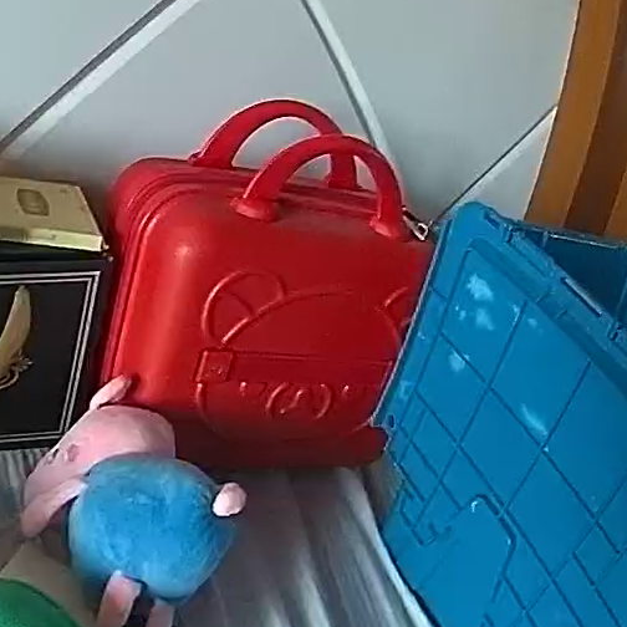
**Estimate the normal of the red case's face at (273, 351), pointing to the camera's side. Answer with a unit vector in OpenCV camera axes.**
x=0.48, y=0.50, z=-0.72

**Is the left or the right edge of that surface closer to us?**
Left.

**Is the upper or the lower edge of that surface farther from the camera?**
Lower.

